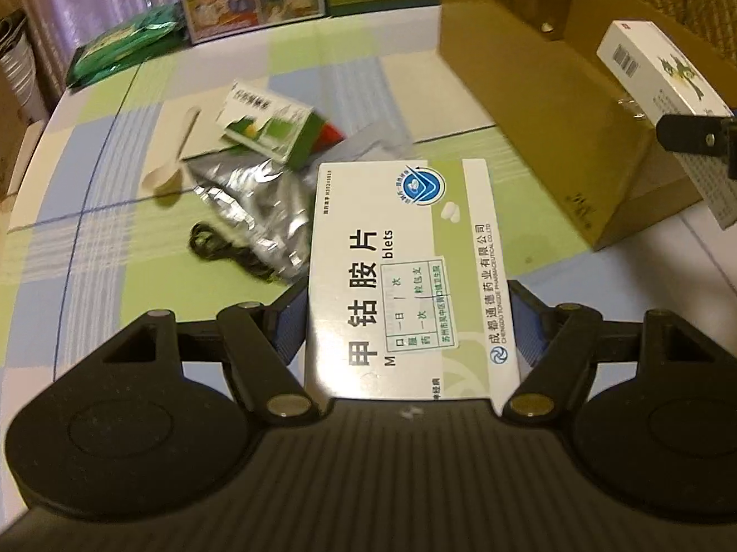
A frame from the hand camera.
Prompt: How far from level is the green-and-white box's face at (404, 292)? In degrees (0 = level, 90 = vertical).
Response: 8°

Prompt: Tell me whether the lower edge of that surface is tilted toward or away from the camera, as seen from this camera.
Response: toward

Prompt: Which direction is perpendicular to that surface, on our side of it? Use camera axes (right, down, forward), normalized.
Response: x=-0.07, y=-0.37, z=-0.93

